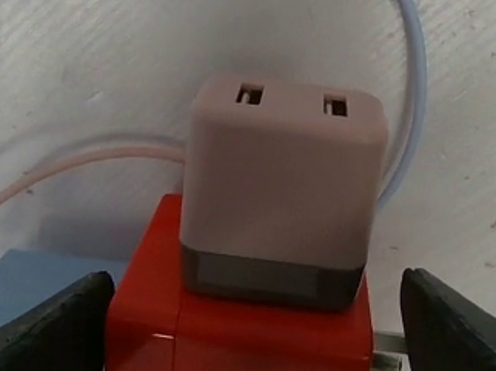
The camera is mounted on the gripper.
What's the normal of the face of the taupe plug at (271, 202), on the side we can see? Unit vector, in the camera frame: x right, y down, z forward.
[-0.10, 0.37, -0.93]

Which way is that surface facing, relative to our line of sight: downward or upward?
down

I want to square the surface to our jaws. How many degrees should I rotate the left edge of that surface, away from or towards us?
turn it 2 deg towards us

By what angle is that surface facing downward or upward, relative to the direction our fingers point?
28 deg up

